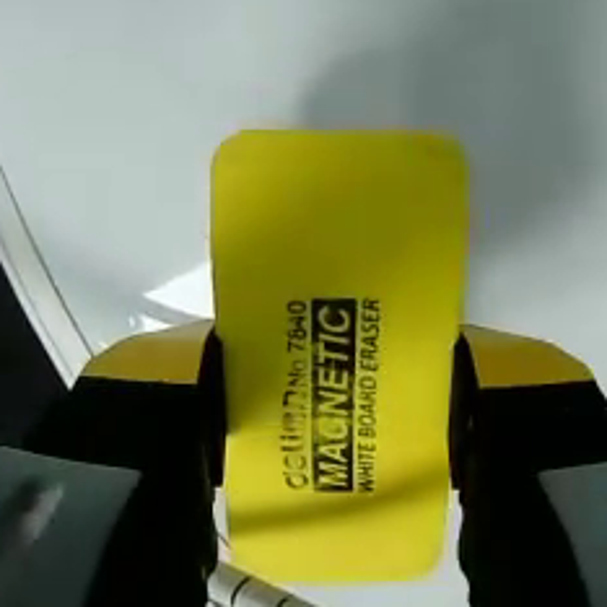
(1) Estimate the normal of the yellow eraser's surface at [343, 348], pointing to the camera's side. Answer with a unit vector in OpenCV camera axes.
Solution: (-0.02, 0.26, -0.97)
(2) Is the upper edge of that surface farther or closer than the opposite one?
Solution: Closer.
